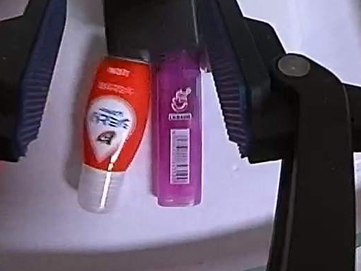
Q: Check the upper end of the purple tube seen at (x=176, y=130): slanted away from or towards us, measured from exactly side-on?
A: Towards.
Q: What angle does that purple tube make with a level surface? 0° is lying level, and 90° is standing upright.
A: 2°.
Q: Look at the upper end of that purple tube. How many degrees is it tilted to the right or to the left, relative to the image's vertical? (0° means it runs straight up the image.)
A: Left by 2°.
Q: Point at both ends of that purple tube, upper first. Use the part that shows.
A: (x=173, y=52) and (x=179, y=206)
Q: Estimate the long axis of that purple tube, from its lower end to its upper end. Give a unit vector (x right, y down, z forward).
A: (-0.05, -0.99, -0.15)
